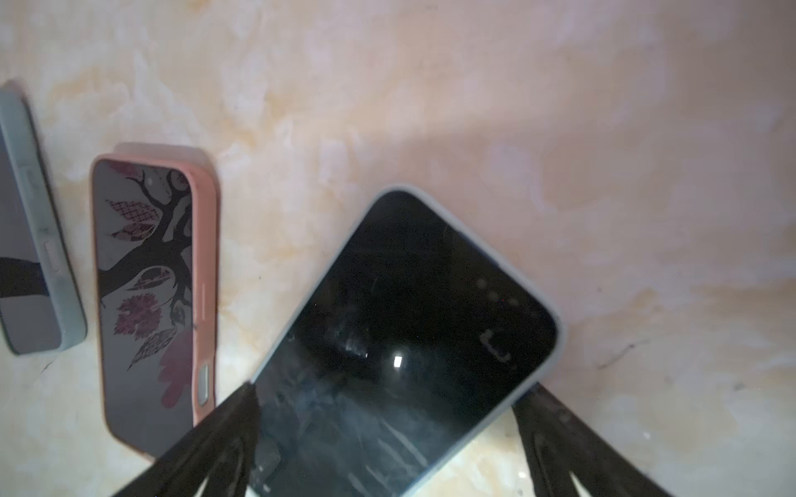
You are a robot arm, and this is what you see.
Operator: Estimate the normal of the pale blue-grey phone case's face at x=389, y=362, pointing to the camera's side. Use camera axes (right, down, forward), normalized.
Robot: [-0.27, 0.14, -0.95]
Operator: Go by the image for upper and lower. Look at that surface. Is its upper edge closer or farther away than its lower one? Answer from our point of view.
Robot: closer
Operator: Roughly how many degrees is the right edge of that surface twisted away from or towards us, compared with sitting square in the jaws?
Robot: towards us by 19 degrees
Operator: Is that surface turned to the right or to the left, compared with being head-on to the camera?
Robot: to the left
